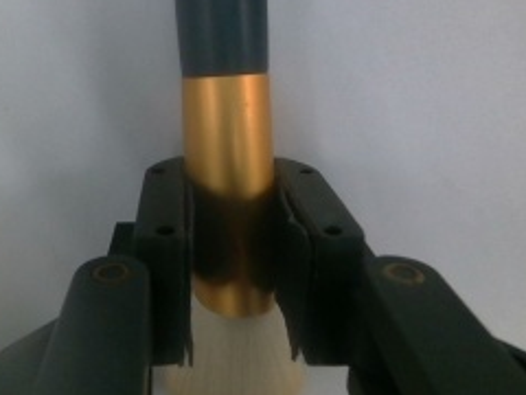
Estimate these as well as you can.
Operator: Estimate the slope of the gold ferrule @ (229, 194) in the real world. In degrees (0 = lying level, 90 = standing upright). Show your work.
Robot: Ends: upper (224, 75); lower (234, 317)
Axis, lower to upper (right, down, forward): x=-0.03, y=-0.98, z=-0.20
Up: x=0.13, y=0.34, z=-0.93
Result: 9 degrees
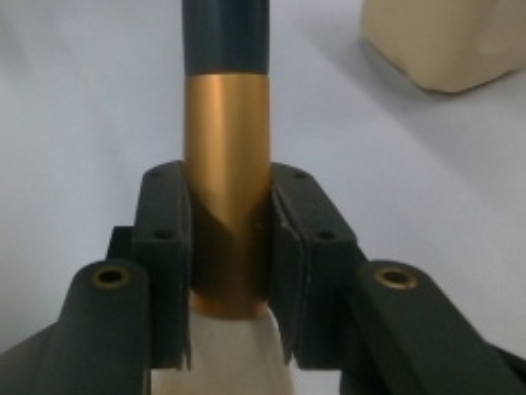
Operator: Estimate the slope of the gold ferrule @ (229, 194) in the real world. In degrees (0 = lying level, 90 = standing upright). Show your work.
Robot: Ends: upper (226, 74); lower (232, 317)
Axis, lower to upper (right, down, forward): x=0.00, y=-0.95, z=-0.30
Up: x=0.00, y=-0.57, z=-0.82
Result: 52 degrees
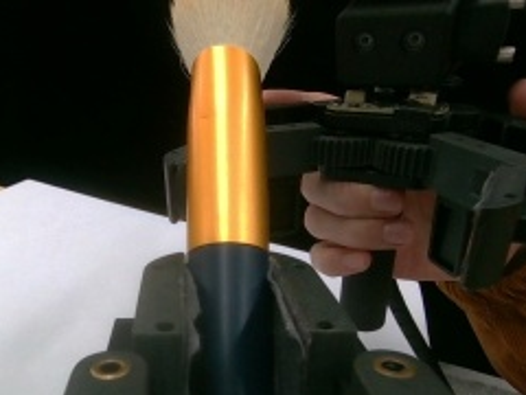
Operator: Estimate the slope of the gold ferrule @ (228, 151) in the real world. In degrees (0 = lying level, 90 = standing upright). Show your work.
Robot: Ends: lower (234, 249); upper (222, 45)
Axis, upper to lower (right, down, forward): x=0.08, y=0.94, z=-0.33
Up: x=0.20, y=-0.94, z=-0.29
Result: 50 degrees
